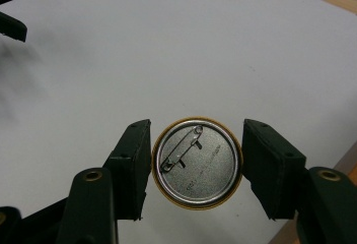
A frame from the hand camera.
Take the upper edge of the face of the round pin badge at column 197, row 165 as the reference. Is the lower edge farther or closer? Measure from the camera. Closer
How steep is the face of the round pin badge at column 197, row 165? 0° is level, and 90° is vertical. 11 deg
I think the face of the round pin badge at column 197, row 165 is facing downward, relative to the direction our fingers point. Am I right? No
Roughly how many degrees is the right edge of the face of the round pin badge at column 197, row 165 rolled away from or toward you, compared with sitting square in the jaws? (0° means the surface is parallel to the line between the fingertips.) Toward by 1 deg
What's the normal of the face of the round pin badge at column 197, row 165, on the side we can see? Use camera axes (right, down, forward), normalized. [-0.01, -0.37, -0.93]
